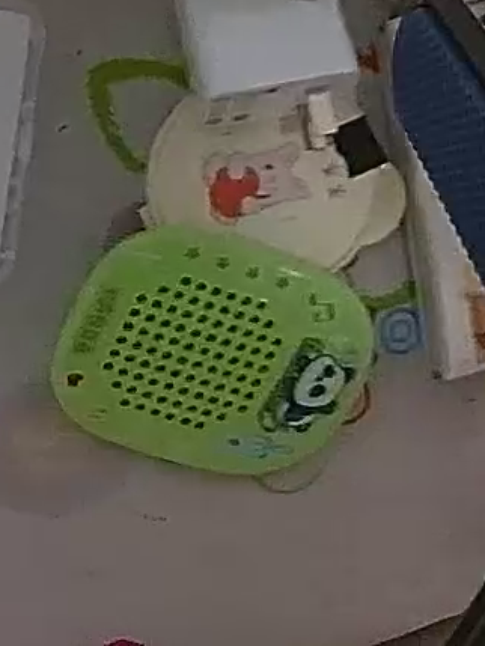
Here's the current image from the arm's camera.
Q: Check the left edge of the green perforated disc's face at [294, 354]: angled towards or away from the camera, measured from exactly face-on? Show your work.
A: Normal (right, down, forward): x=0.18, y=0.31, z=-0.93
Result: towards the camera
